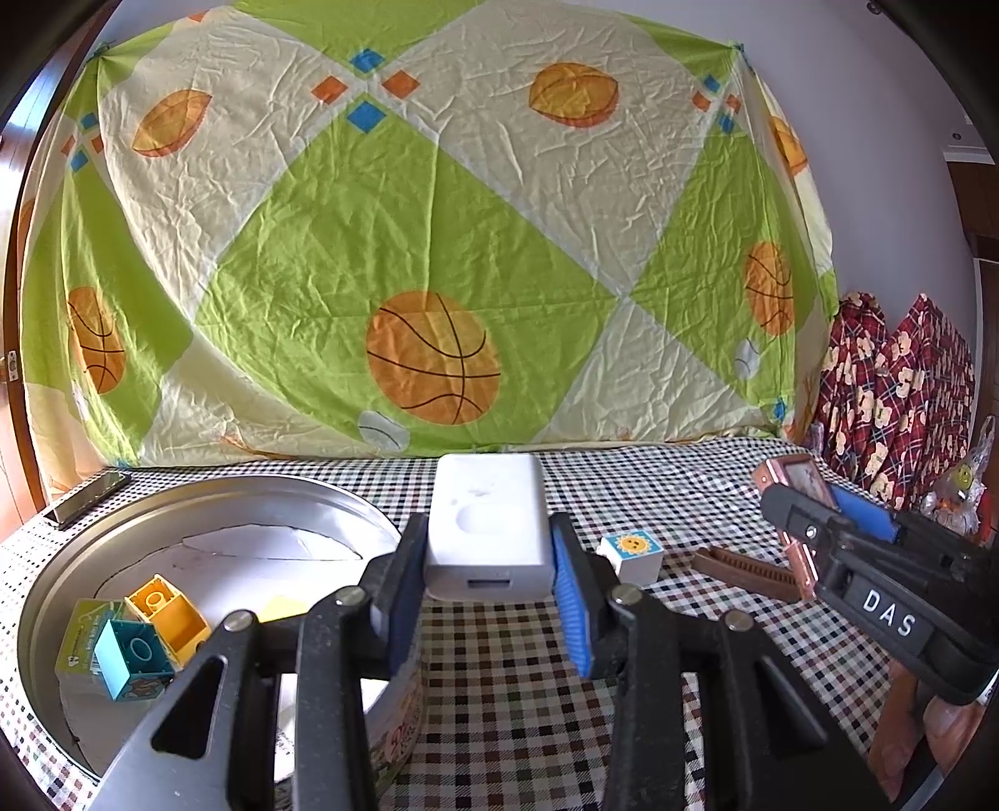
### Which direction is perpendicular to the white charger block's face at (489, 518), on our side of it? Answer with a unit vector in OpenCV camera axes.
x=-0.03, y=-0.81, z=-0.58

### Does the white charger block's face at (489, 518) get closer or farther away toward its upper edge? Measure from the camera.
Farther away.

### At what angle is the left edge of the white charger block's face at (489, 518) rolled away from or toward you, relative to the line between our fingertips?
4 degrees away.

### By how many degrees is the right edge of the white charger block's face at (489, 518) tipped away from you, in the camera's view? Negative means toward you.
-3

